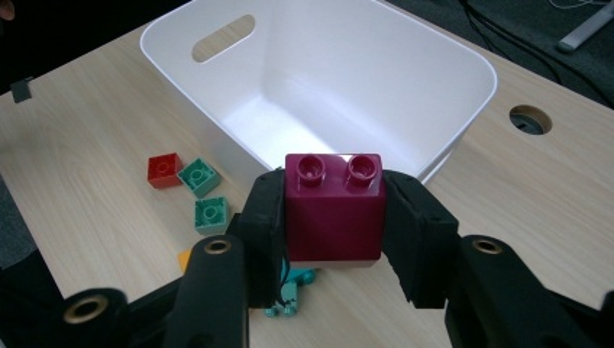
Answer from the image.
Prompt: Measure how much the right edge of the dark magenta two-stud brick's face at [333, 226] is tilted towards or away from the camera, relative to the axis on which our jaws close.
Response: 1 degree towards

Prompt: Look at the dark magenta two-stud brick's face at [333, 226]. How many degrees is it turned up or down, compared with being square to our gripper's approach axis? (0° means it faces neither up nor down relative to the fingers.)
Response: 1 degree down

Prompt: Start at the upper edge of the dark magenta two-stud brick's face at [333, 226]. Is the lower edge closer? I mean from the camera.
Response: no

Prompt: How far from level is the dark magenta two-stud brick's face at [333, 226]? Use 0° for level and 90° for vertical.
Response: 50 degrees

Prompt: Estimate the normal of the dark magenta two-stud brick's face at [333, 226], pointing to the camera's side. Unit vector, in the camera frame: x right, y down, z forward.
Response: (-0.02, 0.32, -0.95)

